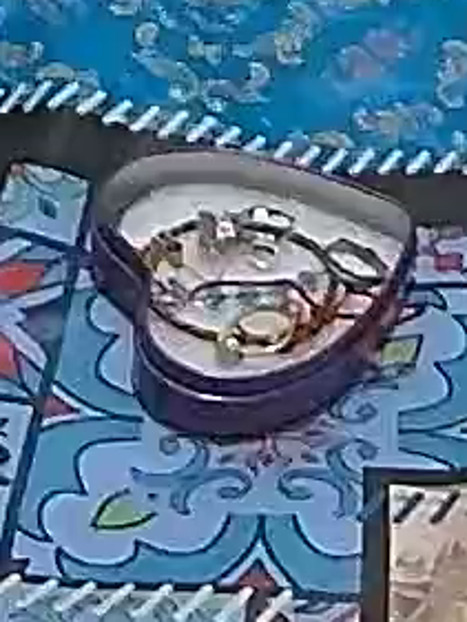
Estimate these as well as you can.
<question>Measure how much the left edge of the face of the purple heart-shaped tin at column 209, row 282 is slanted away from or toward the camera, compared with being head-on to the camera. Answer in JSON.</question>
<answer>{"direction": "away", "degrees": 2}</answer>
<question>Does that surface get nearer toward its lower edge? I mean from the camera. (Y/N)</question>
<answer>Y</answer>
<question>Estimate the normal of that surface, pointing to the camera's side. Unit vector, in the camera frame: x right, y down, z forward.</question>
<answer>(-0.02, -0.51, -0.86)</answer>
